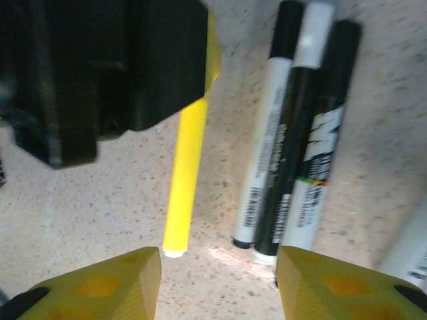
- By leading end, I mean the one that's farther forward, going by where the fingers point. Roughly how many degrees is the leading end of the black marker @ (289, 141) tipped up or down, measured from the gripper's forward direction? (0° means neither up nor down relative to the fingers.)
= 73 deg up
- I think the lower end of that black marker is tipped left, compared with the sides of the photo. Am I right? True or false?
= True
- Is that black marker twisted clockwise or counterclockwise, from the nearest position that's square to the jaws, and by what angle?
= 12 deg clockwise
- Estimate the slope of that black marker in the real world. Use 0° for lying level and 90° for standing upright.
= 0 deg
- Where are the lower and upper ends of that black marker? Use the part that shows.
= (260, 262) and (321, 2)
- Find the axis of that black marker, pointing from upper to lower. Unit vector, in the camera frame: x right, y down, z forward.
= x=-0.18, y=0.97, z=0.15
